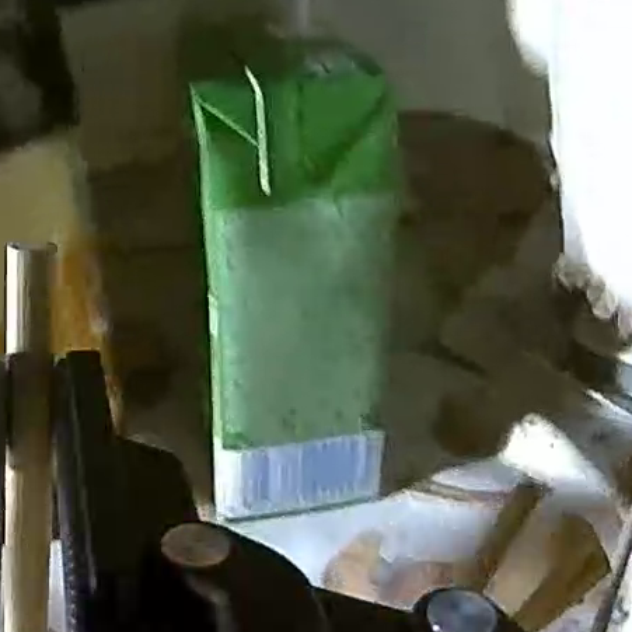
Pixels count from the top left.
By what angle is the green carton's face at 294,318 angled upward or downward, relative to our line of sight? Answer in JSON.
{"direction": "down", "degrees": 30}

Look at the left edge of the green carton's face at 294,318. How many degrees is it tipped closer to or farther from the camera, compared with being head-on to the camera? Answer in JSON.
{"direction": "closer", "degrees": 11}

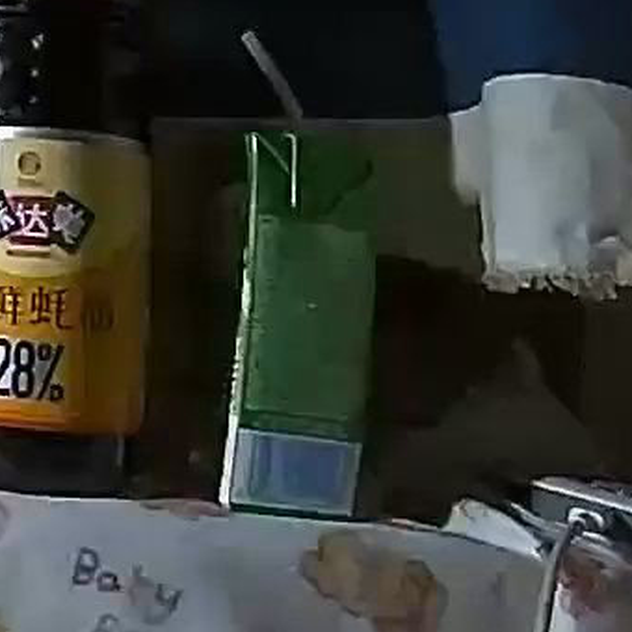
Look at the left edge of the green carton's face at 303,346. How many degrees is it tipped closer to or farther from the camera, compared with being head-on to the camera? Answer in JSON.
{"direction": "closer", "degrees": 19}

